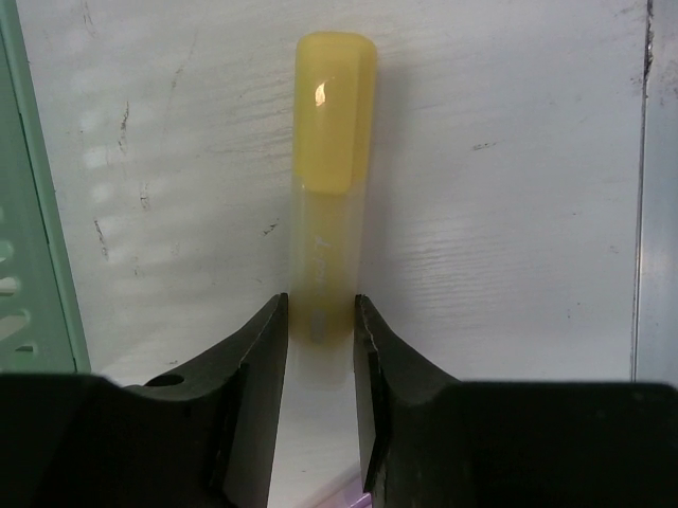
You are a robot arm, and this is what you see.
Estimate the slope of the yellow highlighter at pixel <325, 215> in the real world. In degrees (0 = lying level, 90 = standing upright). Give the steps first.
Ends: upper <334, 32>; lower <317, 383>
Axis, lower to upper (right, down, forward): x=0.06, y=-0.93, z=-0.37
Up: x=-0.06, y=0.29, z=-0.96
Result: 5 degrees.
